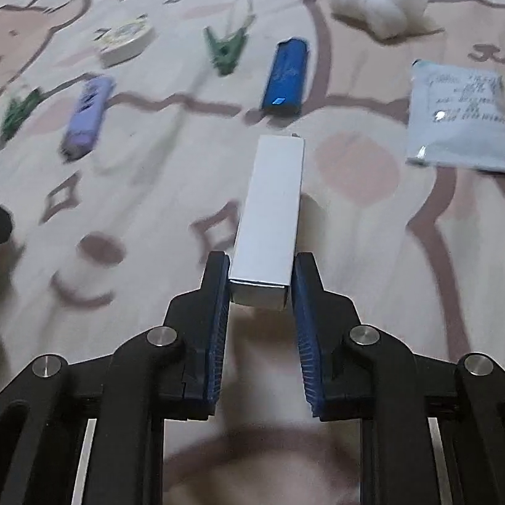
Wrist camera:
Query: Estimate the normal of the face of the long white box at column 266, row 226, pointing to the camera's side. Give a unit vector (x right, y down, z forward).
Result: [-0.05, -0.55, -0.83]
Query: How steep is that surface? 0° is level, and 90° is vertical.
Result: 6°
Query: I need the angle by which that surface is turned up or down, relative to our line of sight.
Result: 37° up
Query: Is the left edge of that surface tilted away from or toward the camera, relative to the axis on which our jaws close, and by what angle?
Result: 2° away from the camera
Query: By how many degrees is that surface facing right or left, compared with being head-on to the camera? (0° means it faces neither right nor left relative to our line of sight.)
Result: 2° left
